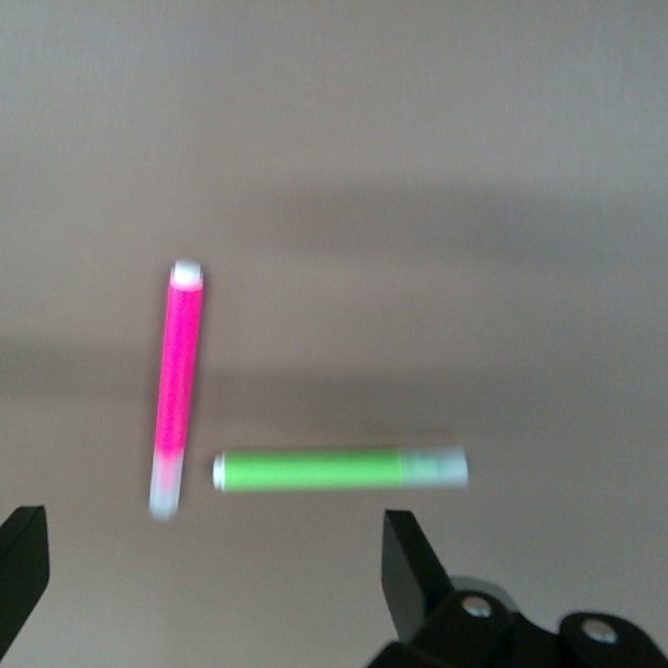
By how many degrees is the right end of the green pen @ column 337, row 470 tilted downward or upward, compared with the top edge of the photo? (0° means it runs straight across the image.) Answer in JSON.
{"direction": "up", "degrees": 2}
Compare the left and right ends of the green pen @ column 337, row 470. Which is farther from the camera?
the right end
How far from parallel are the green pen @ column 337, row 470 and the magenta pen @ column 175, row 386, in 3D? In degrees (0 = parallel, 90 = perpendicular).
81 deg
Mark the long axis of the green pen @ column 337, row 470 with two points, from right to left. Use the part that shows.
column 467, row 465 and column 213, row 473
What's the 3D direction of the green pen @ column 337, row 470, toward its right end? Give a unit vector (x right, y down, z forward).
x=0.99, y=-0.03, z=0.15
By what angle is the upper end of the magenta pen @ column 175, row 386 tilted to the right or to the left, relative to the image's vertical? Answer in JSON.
{"direction": "right", "degrees": 5}
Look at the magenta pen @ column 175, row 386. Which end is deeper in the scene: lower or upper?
the lower end
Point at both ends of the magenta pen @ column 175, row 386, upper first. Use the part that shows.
column 187, row 260 and column 163, row 518
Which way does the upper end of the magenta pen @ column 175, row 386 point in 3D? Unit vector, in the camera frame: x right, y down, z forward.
x=0.18, y=-0.92, z=-0.36
